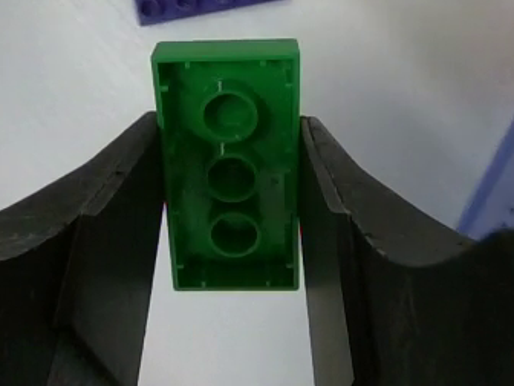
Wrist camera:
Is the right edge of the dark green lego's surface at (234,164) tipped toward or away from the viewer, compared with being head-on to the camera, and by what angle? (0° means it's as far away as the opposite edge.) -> toward the viewer by 5°
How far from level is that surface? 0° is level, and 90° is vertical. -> 11°
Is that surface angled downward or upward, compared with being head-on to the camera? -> downward
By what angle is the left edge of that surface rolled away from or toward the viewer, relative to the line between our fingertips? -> away from the viewer by 2°
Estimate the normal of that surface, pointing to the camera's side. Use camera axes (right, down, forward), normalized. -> [-0.05, 0.54, -0.84]
